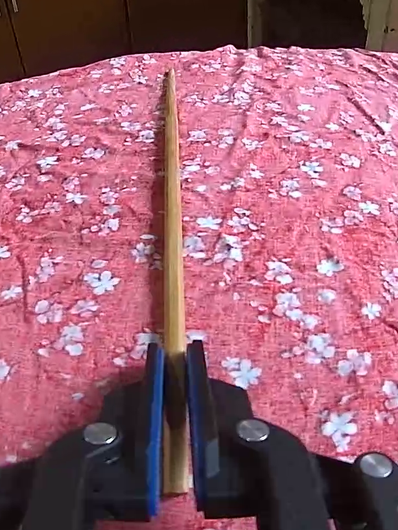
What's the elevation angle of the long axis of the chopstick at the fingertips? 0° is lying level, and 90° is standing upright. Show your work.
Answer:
Ends: upper column 170, row 68; lower column 178, row 493
Axis, lower to upper (right, down, forward): [-0.05, -0.78, 0.62]
Up: [0.00, -0.62, -0.79]
Result: 0°
